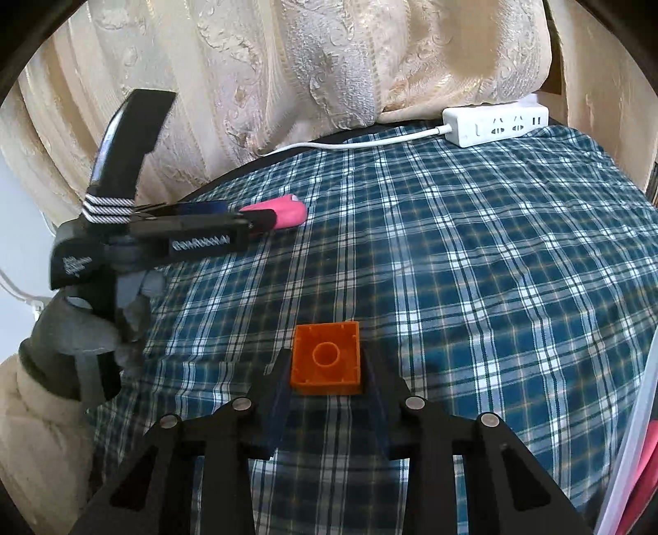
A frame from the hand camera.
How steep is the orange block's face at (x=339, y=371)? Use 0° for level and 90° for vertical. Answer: 7 deg
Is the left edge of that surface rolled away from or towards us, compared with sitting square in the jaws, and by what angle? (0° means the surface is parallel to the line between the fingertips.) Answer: 12 deg away
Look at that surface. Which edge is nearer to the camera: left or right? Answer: right
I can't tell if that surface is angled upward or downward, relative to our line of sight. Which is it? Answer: up
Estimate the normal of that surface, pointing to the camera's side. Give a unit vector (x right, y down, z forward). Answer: [-0.20, -0.64, -0.74]
